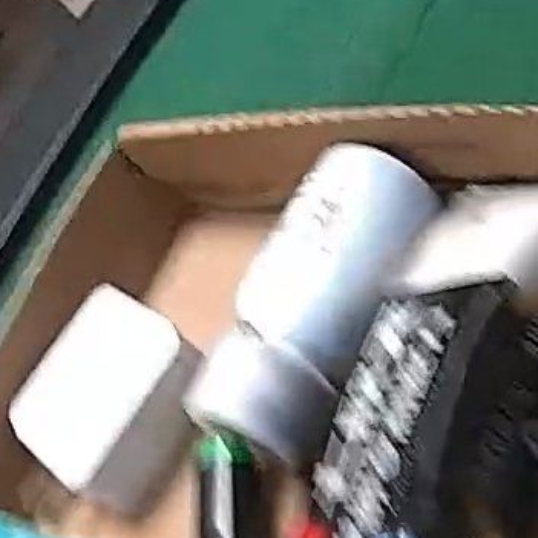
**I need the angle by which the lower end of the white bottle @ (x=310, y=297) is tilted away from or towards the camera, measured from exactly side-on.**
towards by 16 degrees

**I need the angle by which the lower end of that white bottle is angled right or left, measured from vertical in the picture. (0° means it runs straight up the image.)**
left by 26 degrees

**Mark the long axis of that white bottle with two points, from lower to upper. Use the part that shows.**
(x=240, y=444) and (x=381, y=151)

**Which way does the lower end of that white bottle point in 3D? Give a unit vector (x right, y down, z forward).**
(-0.43, 0.86, -0.27)

